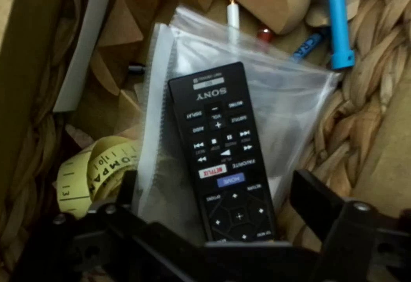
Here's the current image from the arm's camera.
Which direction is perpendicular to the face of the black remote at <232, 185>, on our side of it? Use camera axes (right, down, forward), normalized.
[0.25, 0.10, -0.96]
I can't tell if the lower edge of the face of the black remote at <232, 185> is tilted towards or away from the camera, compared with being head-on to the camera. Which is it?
Away
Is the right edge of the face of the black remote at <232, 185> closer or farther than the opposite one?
Farther
